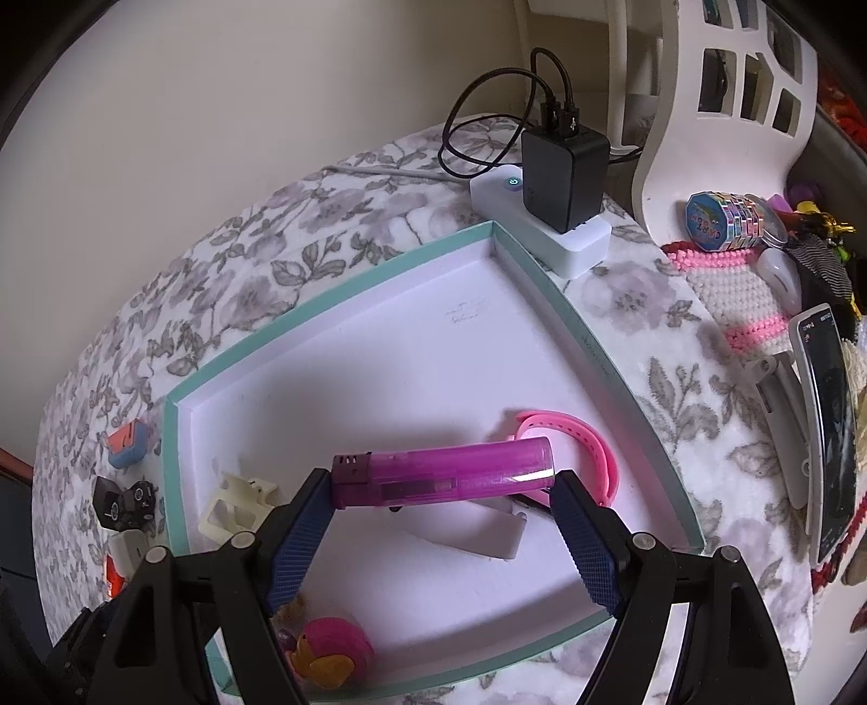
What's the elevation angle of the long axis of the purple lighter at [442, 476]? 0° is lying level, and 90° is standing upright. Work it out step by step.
Ends: right [553, 460]; left [330, 484]
Axis, left to right (right, down, forward): (0.99, -0.10, 0.02)
Up: (-0.20, -0.49, -0.85)
Result: 9 degrees
